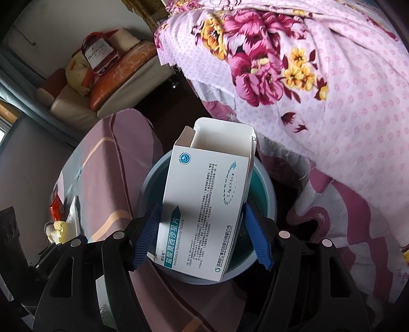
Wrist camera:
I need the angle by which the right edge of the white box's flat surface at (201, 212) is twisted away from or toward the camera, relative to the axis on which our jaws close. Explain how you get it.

Normal (right, down, forward): x=-0.15, y=-0.09, z=-0.98
Line between the fingertips: x=1.00, y=0.00, z=0.02
Result: 10° toward the camera

